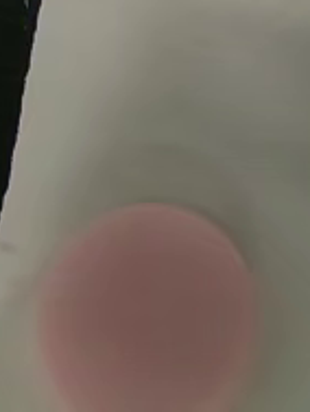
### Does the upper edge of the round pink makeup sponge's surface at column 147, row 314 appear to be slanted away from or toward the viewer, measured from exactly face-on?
away

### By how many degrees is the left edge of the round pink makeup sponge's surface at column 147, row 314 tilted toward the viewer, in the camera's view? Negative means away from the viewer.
0

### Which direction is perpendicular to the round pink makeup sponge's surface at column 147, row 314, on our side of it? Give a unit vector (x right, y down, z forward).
x=0.01, y=-0.34, z=-0.94

